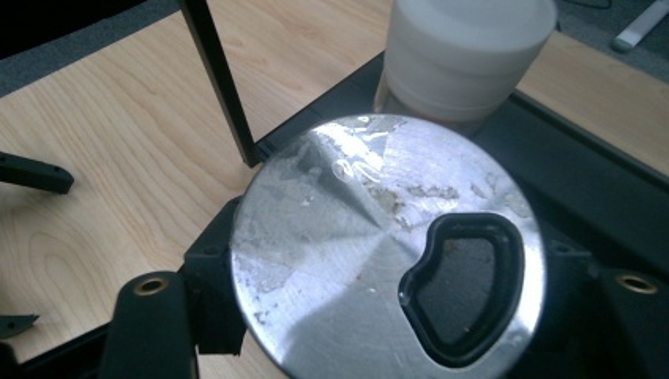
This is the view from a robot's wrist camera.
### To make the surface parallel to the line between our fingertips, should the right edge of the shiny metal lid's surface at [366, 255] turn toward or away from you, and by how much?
0°

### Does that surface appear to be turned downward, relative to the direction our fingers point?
nope

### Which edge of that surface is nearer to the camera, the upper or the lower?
lower

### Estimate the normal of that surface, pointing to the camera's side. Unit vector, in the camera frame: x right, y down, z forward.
x=0.00, y=-0.36, z=-0.93

